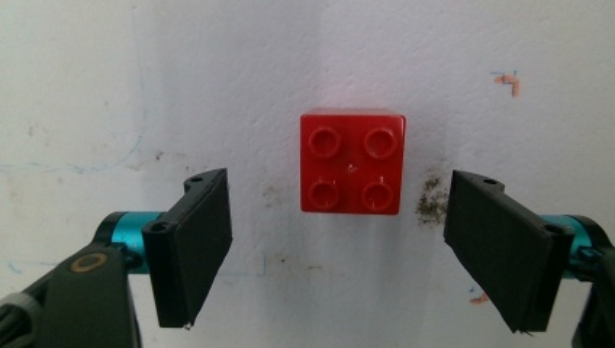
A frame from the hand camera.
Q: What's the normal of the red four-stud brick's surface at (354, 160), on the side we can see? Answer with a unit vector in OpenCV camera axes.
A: [-0.08, 0.29, -0.95]
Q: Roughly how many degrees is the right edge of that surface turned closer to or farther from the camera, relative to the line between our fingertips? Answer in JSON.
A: {"direction": "closer", "degrees": 5}
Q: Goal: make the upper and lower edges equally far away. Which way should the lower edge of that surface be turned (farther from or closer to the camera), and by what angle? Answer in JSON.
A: {"turn": "closer", "degrees": 15}
